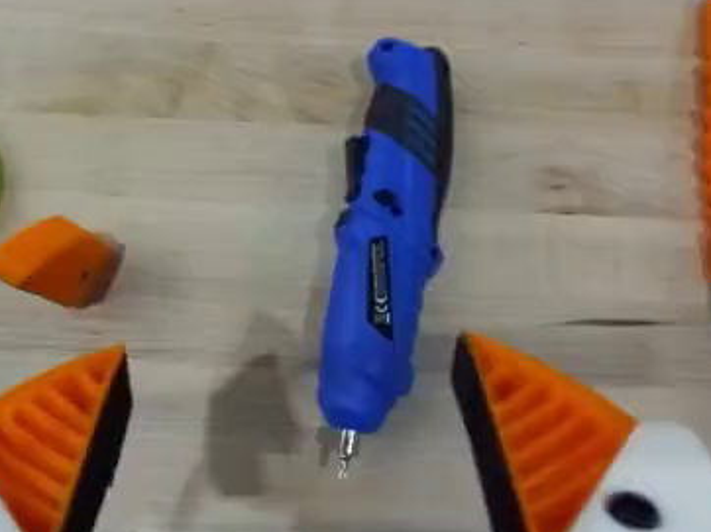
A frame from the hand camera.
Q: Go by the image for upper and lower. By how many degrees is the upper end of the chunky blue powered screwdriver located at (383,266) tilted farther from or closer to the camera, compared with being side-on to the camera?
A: farther by 15°
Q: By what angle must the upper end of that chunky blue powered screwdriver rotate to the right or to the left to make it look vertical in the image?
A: turn it left by 10°
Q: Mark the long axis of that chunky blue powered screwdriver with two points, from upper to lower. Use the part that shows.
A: (421,42) and (346,477)
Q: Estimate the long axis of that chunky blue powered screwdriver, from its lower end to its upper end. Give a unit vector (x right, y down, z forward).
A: (0.17, -0.96, 0.23)
